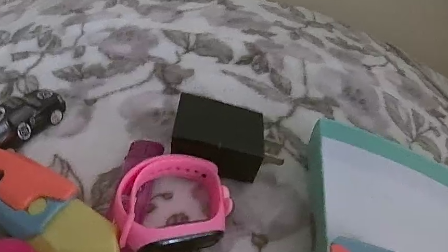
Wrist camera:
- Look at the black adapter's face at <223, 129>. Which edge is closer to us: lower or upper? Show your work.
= Normal (right, down, forward): x=0.24, y=-0.67, z=-0.70
Result: lower
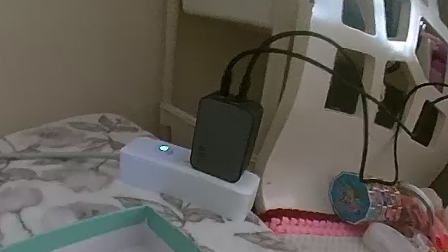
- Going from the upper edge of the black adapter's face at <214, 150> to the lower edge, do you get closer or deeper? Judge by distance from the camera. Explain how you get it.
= Normal (right, down, forward): x=-0.23, y=0.26, z=-0.94
Result: deeper
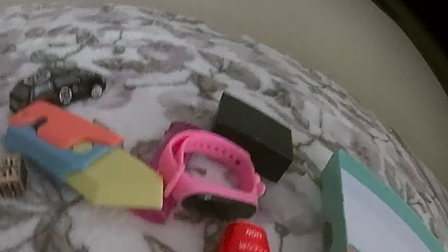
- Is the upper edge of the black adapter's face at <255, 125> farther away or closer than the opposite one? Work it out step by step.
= Normal (right, down, forward): x=0.38, y=-0.72, z=-0.58
Result: farther away
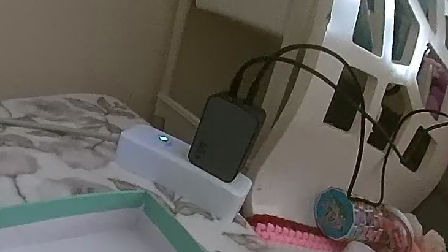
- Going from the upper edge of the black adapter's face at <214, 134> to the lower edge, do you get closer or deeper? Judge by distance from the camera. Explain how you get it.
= Normal (right, down, forward): x=-0.23, y=0.23, z=-0.95
Result: deeper
